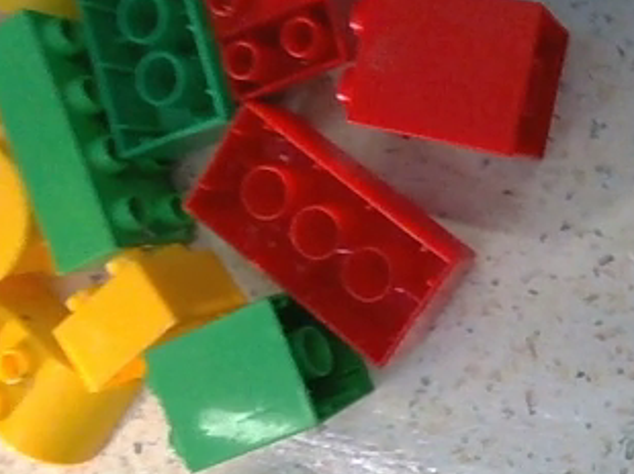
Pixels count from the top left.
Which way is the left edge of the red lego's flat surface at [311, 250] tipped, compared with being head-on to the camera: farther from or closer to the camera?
Farther.
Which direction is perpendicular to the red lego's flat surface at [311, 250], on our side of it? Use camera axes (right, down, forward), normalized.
[-0.43, -0.03, -0.90]
